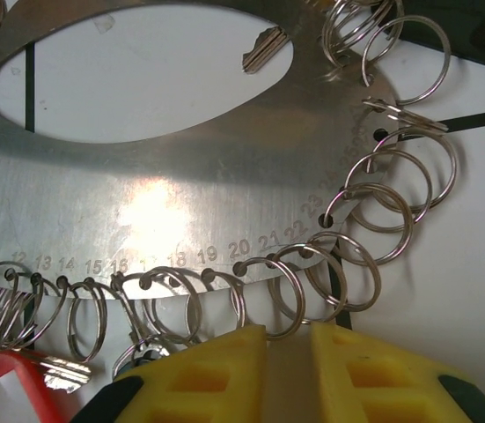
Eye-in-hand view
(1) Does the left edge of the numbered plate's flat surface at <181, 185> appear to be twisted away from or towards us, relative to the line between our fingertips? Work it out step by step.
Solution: Normal (right, down, forward): [-0.28, -0.16, -0.95]
Line between the fingertips: [0.99, -0.02, -0.13]
Result: away
